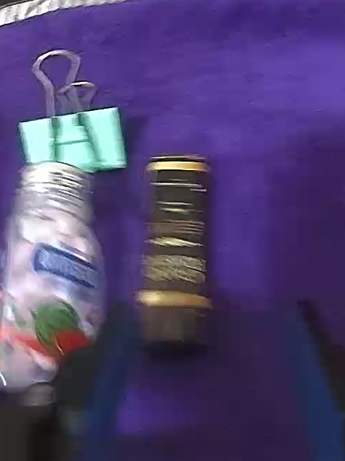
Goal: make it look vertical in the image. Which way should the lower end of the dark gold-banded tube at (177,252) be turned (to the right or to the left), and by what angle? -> Turn it 3 degrees right
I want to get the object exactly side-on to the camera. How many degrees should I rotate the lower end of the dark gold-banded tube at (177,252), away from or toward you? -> Turn it 24 degrees away from me
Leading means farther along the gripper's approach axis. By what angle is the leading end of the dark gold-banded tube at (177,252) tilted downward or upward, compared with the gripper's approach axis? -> 45 degrees up
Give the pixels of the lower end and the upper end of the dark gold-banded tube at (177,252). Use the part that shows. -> (172,349) and (183,156)
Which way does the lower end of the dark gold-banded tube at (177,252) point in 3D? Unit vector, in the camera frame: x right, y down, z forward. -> x=-0.06, y=0.90, z=-0.43
